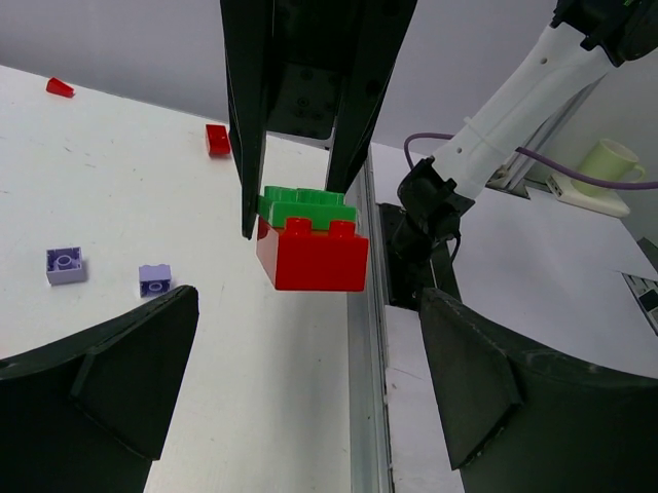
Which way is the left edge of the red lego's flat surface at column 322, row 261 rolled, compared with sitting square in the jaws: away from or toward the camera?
Toward
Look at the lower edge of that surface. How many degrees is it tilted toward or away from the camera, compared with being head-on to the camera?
Away by 7 deg
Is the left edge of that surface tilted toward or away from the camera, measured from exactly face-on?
Toward
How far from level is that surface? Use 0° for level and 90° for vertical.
46 deg
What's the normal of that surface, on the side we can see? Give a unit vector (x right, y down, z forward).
x=0.28, y=0.09, z=-0.96
